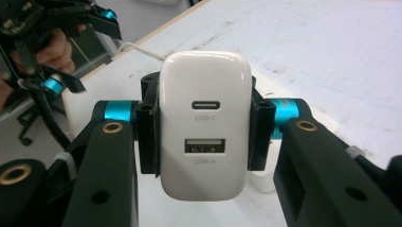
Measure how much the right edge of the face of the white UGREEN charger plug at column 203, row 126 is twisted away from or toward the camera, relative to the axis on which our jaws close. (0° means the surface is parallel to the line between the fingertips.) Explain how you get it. Normal (right, down, forward): x=0.04, y=0.19, z=-0.98
Line between the fingertips: x=0.99, y=0.00, z=0.11
Result: 4 degrees toward the camera
